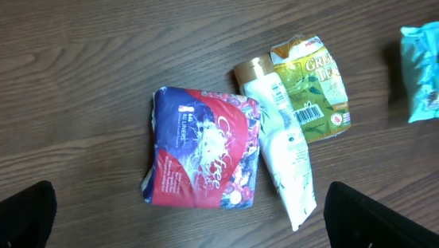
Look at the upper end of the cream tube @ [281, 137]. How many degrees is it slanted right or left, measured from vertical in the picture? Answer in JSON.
{"direction": "left", "degrees": 16}
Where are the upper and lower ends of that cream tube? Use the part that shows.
[257, 57] and [308, 228]
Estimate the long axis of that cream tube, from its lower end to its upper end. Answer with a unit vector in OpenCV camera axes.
(-0.27, -0.96, -0.04)
